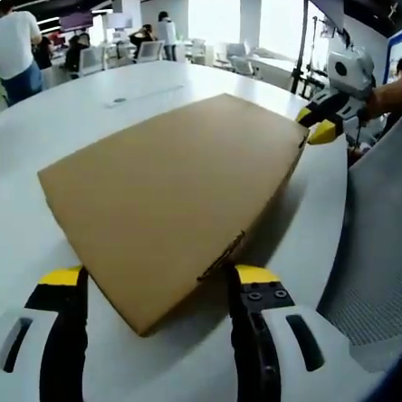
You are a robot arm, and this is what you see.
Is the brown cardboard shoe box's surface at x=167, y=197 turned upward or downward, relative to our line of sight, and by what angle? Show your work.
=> Normal (right, down, forward): [0.16, -0.63, -0.76]
Result: 40° up
